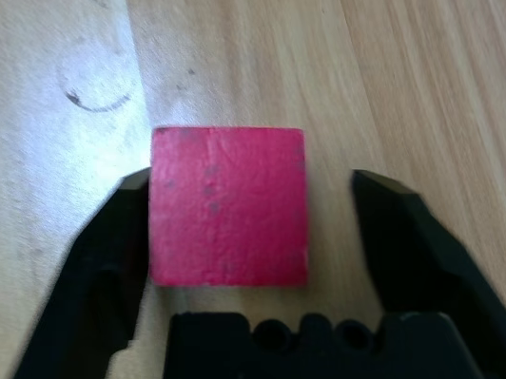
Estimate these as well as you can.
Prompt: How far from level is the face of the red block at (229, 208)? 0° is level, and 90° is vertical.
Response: 4 degrees.

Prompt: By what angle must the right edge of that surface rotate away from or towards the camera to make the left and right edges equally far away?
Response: Turn it towards the camera by 3 degrees.

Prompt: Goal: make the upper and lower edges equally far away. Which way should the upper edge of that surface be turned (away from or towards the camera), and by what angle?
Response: 0 degrees.

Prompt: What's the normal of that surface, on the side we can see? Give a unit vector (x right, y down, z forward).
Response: (0.11, -0.05, -0.99)

